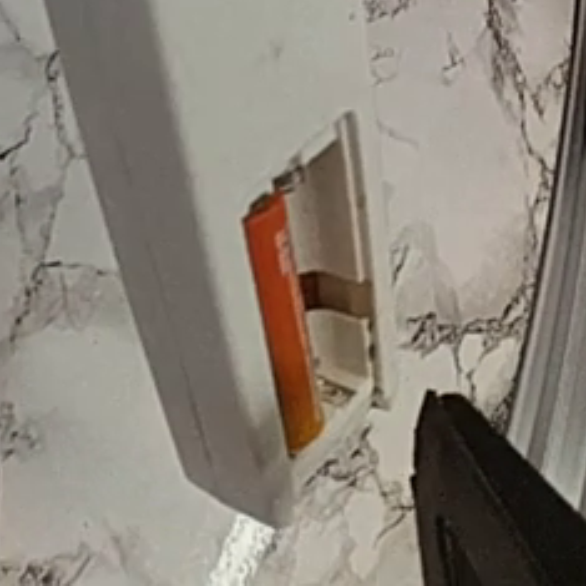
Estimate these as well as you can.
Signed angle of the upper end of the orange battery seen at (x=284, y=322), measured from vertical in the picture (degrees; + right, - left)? -10
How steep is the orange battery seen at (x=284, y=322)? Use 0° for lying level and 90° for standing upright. 49°
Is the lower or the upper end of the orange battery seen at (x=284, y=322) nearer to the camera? upper
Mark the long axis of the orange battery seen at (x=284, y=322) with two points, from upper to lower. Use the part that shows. (x=261, y=194) and (x=306, y=450)
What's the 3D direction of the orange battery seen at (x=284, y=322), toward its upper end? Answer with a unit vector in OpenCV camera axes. (-0.12, -0.74, -0.66)
